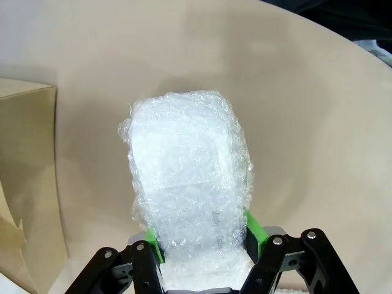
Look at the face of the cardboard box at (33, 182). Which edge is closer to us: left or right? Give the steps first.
Normal (right, down, forward): [0.97, 0.23, 0.03]
Result: Left
